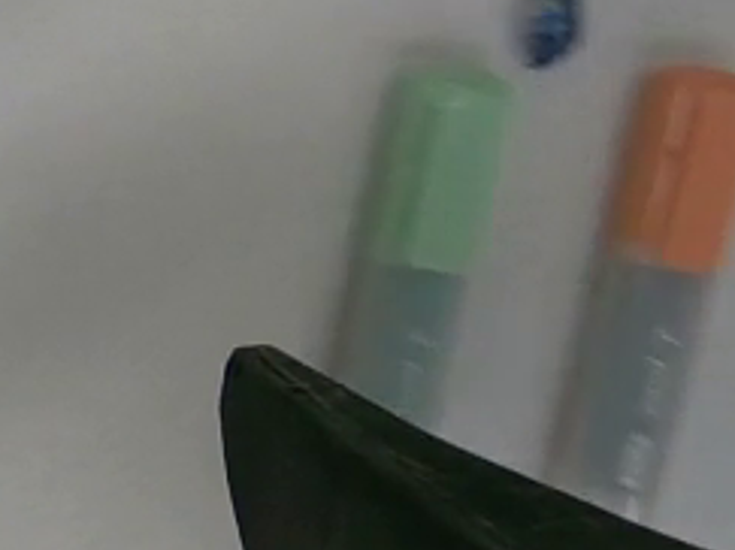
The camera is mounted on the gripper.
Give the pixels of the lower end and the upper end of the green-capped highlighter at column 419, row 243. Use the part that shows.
column 380, row 416 and column 459, row 66
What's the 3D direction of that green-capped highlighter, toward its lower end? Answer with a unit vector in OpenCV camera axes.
x=-0.20, y=0.95, z=0.26
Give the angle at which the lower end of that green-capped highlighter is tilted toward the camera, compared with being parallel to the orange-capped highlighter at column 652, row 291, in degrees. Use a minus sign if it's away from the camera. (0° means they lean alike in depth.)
3
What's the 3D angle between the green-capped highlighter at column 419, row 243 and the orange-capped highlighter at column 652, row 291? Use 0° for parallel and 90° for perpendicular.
4 degrees
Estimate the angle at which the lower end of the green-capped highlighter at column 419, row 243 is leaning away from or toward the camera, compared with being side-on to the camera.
13 degrees away
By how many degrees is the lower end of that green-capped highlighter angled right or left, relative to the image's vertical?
13 degrees left
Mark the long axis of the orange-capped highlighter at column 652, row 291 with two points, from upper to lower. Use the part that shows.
column 705, row 69 and column 600, row 508
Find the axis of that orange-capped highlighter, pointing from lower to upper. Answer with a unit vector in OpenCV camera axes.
x=0.14, y=-0.94, z=-0.31
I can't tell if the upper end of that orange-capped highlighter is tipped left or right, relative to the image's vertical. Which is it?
right
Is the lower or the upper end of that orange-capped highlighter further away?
lower
